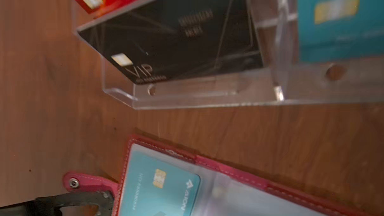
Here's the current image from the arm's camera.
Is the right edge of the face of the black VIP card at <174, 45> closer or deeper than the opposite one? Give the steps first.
Normal (right, down, forward): x=-0.20, y=0.91, z=-0.37
Result: closer
